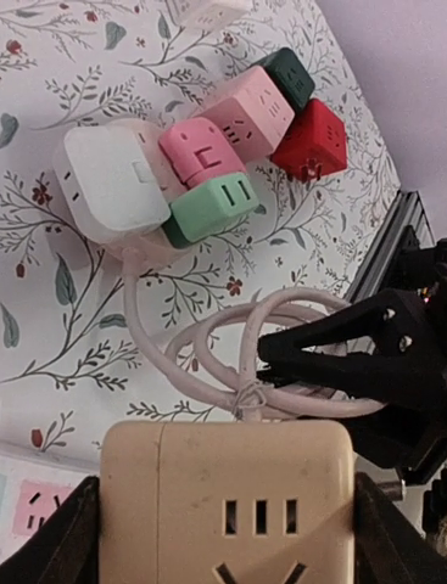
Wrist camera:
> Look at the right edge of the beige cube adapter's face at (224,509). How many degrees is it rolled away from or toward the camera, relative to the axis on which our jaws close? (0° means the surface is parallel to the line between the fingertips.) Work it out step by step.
Normal (right, down, forward): [-0.08, -0.39, -0.92]
Line between the fingertips: [1.00, 0.00, 0.00]
Result: Toward by 5°
